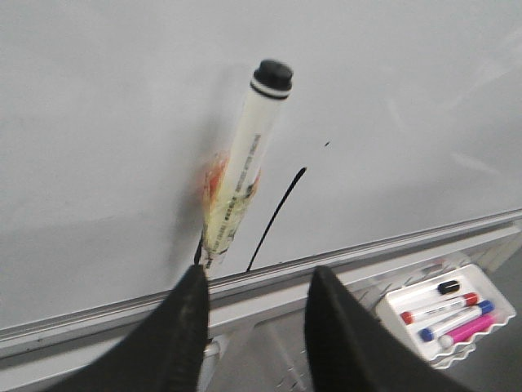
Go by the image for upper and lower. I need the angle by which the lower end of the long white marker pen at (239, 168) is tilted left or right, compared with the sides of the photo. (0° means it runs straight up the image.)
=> 19° left
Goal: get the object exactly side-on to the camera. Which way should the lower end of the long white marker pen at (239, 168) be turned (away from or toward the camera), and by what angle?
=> Turn it 39° toward the camera
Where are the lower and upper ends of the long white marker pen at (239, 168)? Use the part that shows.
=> (203, 274) and (276, 61)
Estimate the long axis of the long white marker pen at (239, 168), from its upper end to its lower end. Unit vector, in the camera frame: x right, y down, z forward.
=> x=-0.29, y=0.72, z=0.63
